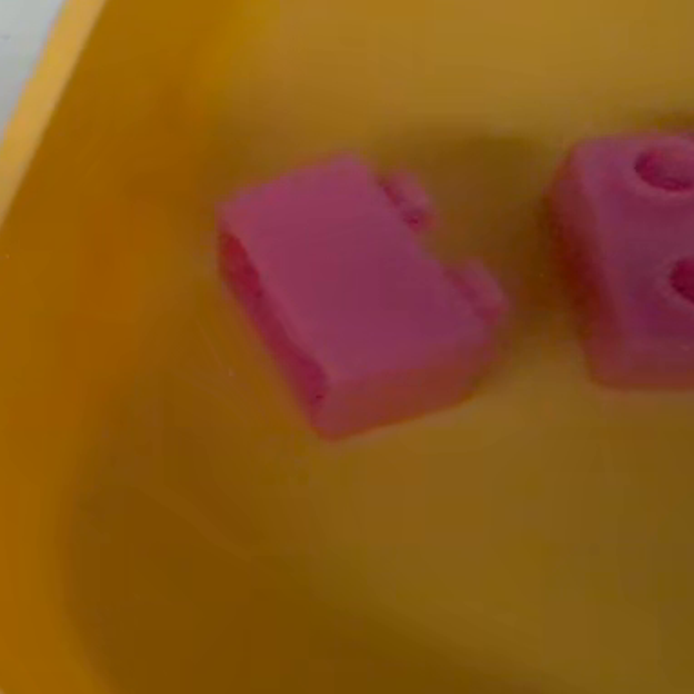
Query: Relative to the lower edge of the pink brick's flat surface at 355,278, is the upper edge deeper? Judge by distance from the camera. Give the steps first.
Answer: Normal (right, down, forward): (0.05, -0.27, -0.96)
Result: Yes.
